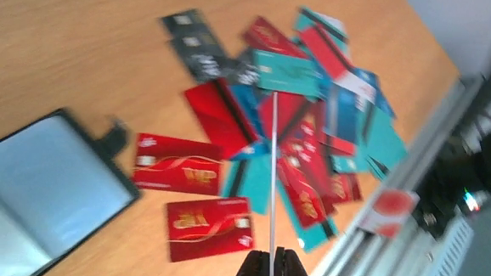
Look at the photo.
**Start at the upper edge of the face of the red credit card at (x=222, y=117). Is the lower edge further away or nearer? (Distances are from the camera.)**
nearer

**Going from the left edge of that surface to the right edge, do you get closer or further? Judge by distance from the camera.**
further

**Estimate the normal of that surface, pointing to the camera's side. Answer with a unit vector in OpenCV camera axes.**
(0.38, -0.34, -0.86)

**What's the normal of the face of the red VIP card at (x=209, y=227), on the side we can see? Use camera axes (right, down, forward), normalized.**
(0.41, -0.34, -0.85)

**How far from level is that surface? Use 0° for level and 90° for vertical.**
1 degree

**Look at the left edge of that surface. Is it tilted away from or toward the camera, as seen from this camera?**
toward the camera

